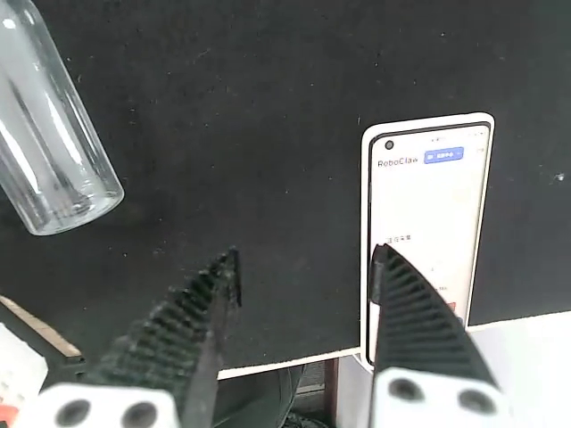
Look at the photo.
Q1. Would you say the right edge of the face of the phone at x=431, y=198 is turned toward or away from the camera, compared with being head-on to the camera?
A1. Away from the camera

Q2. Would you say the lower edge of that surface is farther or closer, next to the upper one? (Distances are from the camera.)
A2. Farther

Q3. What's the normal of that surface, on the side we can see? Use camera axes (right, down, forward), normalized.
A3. [0.15, 0.41, -0.90]

